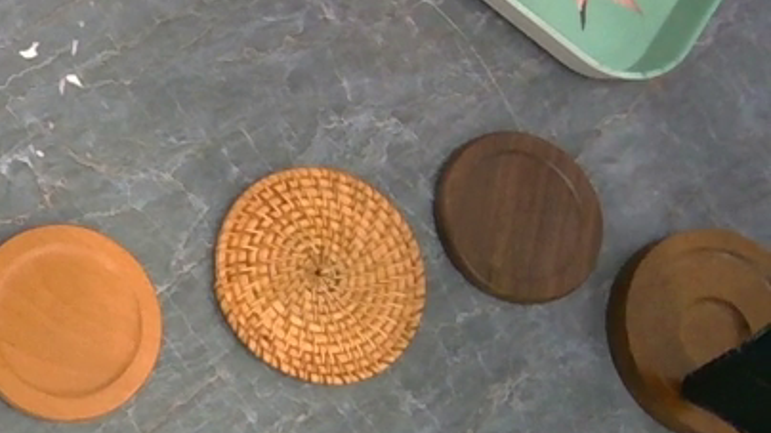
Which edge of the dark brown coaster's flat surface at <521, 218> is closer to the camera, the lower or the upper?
The lower edge
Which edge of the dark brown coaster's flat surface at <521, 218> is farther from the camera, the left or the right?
The right edge
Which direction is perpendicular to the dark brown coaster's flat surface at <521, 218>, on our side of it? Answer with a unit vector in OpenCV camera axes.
x=0.54, y=-0.31, z=-0.78
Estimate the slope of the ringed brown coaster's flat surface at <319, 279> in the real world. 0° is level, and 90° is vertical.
0°
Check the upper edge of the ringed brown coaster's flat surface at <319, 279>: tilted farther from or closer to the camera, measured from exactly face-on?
Farther from the camera
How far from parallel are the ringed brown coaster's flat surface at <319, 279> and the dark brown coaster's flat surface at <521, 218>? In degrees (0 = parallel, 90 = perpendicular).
1°
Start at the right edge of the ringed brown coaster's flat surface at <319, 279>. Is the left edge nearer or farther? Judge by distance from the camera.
Nearer
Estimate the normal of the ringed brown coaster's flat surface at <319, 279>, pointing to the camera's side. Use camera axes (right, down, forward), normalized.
x=0.53, y=-0.32, z=-0.78
